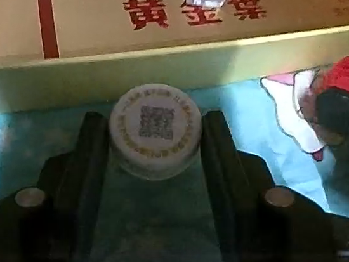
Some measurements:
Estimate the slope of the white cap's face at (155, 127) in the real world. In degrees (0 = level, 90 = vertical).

7°.

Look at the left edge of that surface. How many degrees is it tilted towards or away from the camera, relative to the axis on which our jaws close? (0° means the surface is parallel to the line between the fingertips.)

Towards by 6°.

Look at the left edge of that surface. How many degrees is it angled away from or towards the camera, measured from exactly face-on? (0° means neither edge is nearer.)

Towards by 8°.

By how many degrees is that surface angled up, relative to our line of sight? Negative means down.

20

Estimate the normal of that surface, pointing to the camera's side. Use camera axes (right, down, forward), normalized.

(0.17, -0.34, -0.93)

